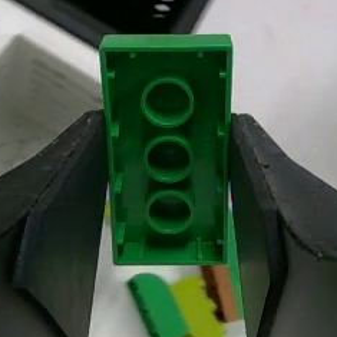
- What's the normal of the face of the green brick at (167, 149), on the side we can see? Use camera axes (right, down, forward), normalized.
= (-0.06, 0.50, -0.87)
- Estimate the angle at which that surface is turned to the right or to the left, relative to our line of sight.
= 4 degrees to the left.
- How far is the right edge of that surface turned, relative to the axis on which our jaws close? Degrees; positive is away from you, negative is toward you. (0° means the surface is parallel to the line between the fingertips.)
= -1
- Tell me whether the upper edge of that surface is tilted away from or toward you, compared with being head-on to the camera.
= Toward me.
